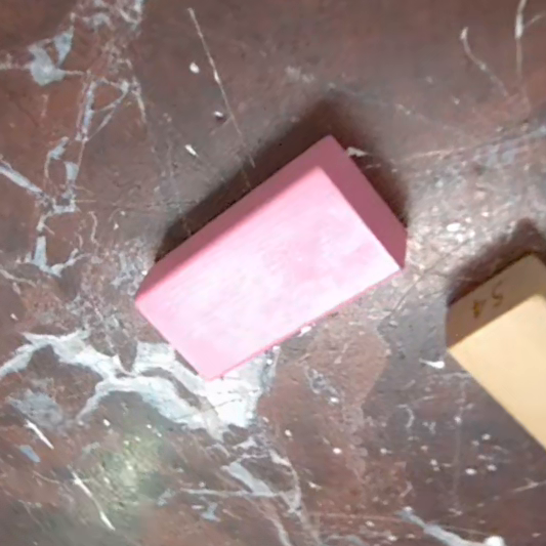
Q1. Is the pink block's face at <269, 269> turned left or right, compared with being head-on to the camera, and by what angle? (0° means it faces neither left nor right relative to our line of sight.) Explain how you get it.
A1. Normal (right, down, forward): x=-0.19, y=0.56, z=-0.80
Result: 14 deg left

